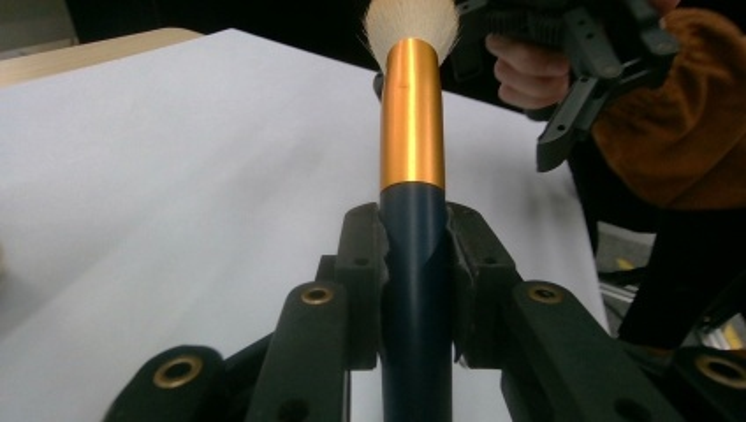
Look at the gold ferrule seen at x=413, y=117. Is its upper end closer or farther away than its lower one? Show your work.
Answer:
Ends: upper x=416, y=39; lower x=410, y=189
Axis, lower to upper (right, down, forward): (0.08, -0.90, 0.42)
Result: farther away
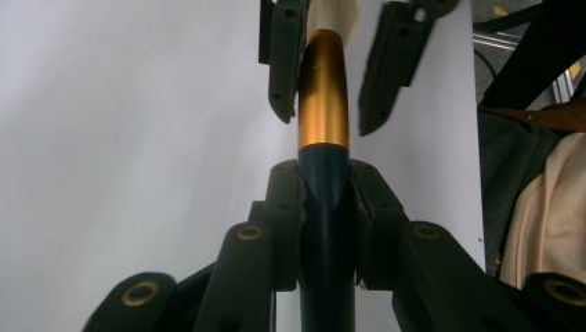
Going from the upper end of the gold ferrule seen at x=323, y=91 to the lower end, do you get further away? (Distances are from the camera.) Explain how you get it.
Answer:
Ends: lower x=323, y=148; upper x=323, y=29
Axis, upper to lower (right, down, forward): (-0.04, 0.94, -0.33)
Result: no
